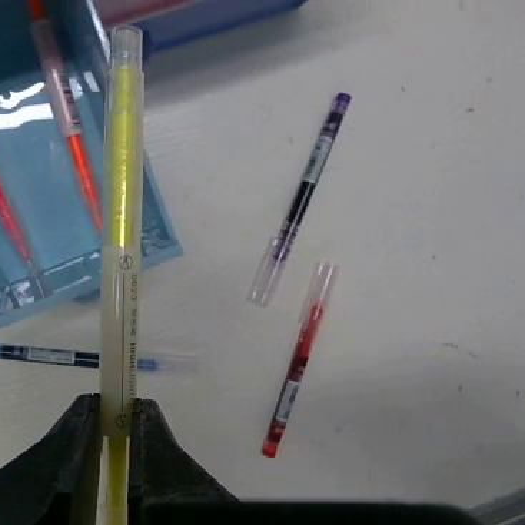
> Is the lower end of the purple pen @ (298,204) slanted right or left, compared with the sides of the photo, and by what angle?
23 degrees left.
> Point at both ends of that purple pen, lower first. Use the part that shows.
(256,303) and (346,93)
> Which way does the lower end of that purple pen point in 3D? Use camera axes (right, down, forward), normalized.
[-0.38, 0.93, 0.00]
